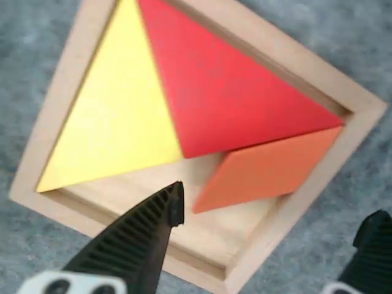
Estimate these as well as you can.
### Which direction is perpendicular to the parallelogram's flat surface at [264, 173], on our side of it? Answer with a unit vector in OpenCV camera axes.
x=0.01, y=0.35, z=-0.94

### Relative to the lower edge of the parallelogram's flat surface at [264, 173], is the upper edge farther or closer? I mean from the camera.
closer

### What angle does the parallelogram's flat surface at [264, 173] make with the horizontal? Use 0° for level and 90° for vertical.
2 degrees

